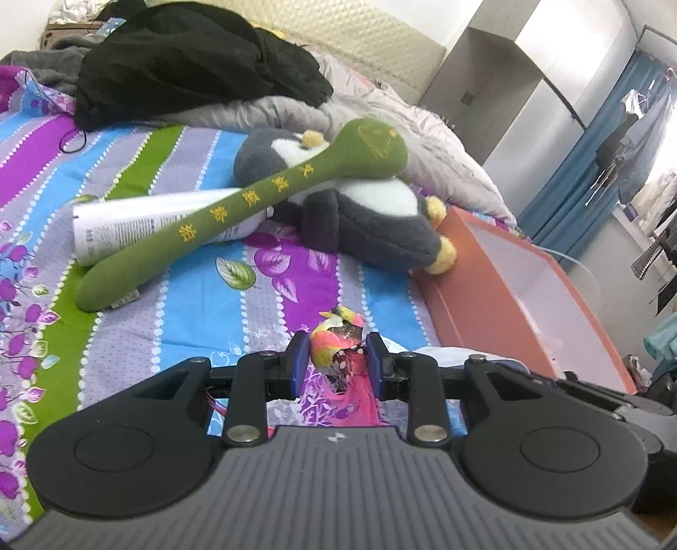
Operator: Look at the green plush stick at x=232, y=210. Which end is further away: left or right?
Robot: The right end.
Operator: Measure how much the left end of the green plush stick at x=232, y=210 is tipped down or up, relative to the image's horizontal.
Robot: 28 deg down.
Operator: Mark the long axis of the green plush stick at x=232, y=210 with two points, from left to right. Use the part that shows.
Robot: x=77, y=305 and x=400, y=134
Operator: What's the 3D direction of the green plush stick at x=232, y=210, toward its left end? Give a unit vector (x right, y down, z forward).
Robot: x=-0.69, y=0.52, z=-0.51
